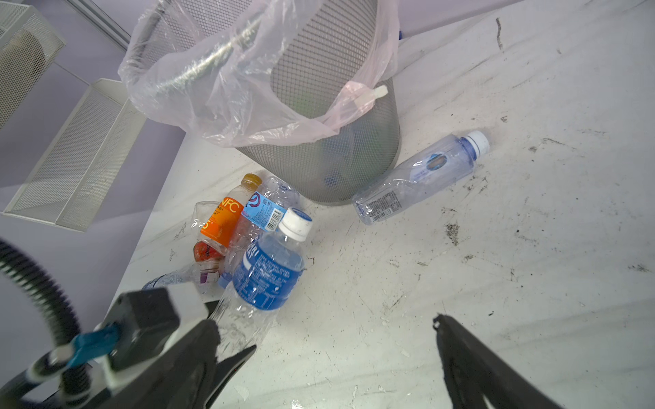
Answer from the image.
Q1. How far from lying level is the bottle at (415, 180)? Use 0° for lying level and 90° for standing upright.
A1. 2°

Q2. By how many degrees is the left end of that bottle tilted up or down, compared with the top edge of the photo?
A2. Down by 31°

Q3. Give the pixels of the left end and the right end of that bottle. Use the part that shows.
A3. (358, 215) and (486, 137)

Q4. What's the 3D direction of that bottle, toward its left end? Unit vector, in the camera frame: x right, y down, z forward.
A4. x=-0.85, y=0.50, z=0.16

